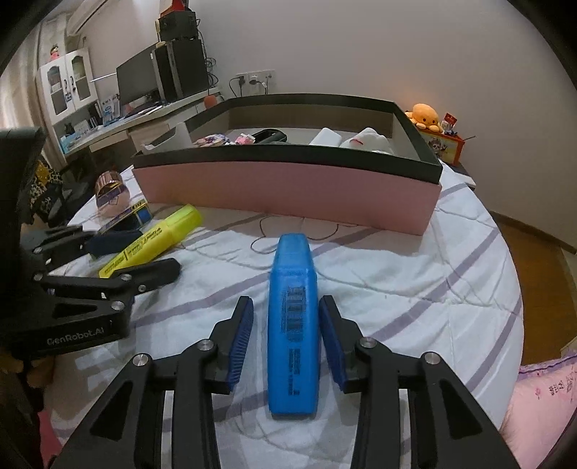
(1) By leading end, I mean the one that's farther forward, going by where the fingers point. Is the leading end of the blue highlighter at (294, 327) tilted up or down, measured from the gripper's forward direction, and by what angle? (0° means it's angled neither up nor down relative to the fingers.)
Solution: 38° up
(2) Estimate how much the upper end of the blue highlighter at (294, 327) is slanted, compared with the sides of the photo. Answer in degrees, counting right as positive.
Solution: 0
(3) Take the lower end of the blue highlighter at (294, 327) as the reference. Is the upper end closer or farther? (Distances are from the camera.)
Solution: Farther
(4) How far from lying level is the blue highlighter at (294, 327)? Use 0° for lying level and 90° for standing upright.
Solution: 6°
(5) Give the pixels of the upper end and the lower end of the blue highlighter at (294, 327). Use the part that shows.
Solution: (294, 233) and (293, 420)
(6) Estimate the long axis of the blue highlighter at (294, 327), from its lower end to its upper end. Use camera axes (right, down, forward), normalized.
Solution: x=0.01, y=-0.76, z=0.65
